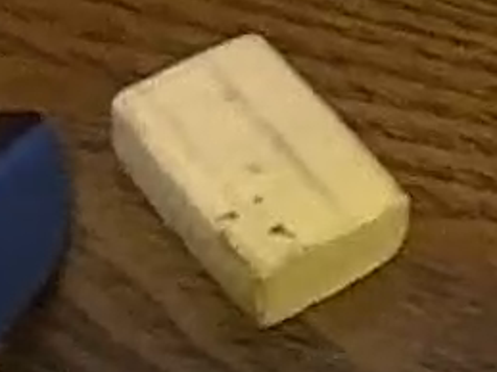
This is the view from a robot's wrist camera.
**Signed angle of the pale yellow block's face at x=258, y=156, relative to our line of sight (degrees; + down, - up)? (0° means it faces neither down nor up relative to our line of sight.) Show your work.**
Normal (right, down, forward): (-0.02, -0.53, -0.85)
Result: -33

